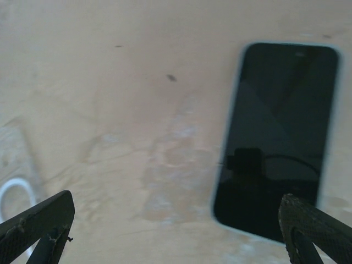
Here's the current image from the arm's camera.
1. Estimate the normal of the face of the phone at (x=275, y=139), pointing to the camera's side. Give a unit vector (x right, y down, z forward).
x=-0.29, y=-0.13, z=-0.95
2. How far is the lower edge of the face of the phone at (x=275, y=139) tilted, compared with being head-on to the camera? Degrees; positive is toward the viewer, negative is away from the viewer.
6
